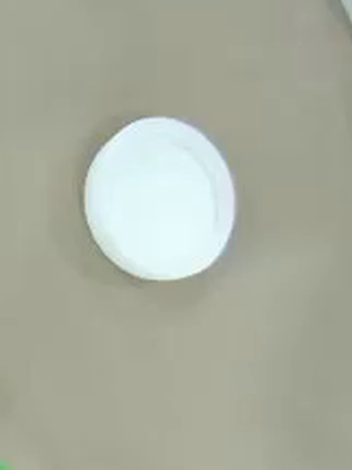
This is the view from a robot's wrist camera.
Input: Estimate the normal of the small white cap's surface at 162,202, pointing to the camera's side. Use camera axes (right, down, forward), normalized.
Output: (0.50, -0.18, -0.85)
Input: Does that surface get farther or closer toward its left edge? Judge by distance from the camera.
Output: Closer.
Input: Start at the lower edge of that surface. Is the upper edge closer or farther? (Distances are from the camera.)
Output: Farther.
